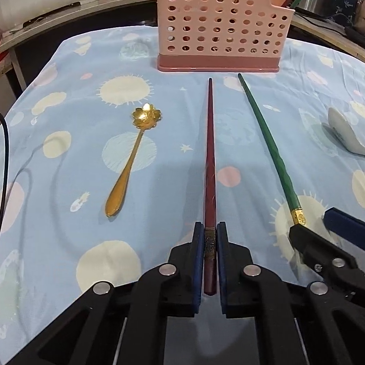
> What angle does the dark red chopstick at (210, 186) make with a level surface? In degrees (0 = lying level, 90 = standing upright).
7 degrees
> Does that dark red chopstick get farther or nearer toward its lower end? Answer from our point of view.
Nearer
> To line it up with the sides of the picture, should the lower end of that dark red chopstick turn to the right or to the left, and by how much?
0 degrees
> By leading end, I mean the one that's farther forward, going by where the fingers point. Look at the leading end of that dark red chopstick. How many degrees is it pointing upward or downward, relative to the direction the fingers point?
32 degrees upward
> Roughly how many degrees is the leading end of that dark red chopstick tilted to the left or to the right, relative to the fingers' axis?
0 degrees
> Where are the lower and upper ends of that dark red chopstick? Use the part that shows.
(210, 295) and (210, 78)
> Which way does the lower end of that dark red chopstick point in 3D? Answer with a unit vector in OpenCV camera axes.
[-0.08, 0.77, -0.64]
